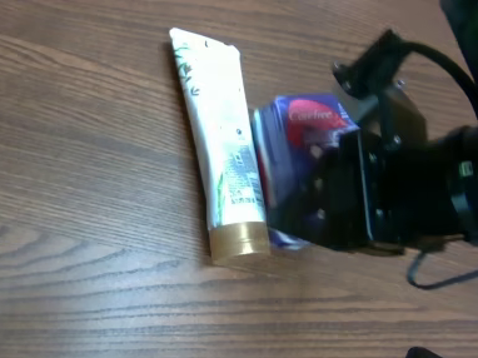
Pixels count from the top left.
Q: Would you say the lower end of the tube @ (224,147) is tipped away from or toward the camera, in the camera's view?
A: toward
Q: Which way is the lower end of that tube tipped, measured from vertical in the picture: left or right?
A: right
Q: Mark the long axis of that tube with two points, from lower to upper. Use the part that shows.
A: (243,263) and (202,21)
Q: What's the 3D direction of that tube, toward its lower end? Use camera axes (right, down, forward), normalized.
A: [0.17, 0.92, -0.36]
